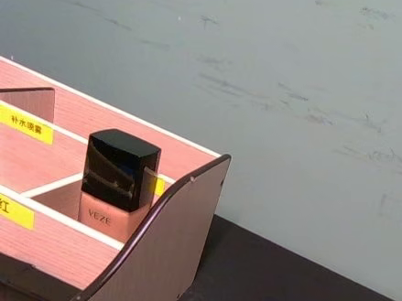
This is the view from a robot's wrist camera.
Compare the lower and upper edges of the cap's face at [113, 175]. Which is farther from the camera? The lower edge.
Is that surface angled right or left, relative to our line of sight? Left.
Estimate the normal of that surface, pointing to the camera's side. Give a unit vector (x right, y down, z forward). [-0.38, 0.21, -0.90]
